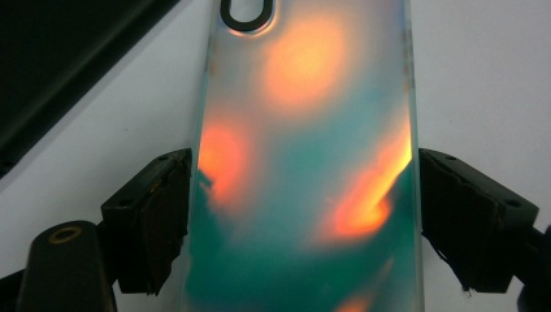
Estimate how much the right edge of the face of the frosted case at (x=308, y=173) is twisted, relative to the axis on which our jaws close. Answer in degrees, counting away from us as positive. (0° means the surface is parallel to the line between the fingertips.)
-1
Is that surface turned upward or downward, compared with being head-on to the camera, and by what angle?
7° up
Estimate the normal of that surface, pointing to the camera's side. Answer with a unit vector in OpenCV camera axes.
x=-0.02, y=-0.18, z=-0.98
